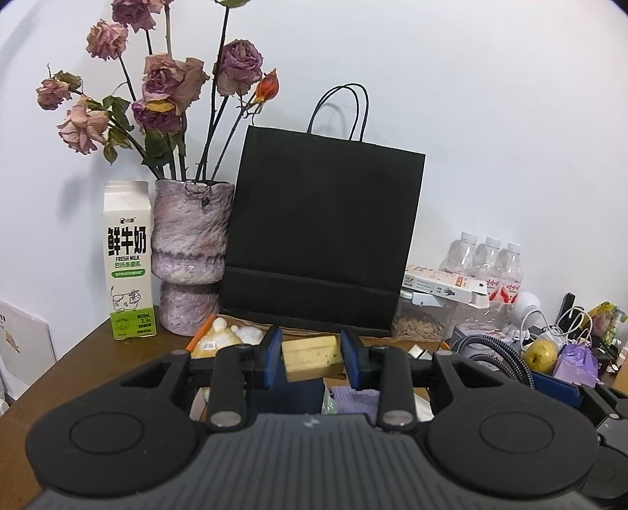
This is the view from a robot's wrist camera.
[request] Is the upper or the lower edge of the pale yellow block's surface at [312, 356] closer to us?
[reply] Lower
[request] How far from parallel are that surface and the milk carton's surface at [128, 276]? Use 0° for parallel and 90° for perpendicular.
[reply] 74°
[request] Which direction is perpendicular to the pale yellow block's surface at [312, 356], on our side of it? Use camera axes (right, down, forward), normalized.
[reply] x=0.00, y=-0.78, z=-0.62
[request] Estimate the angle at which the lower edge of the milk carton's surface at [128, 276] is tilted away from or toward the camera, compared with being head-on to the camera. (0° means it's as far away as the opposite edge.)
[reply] 18° away
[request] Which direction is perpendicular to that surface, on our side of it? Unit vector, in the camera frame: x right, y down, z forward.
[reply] x=0.63, y=0.25, z=-0.74
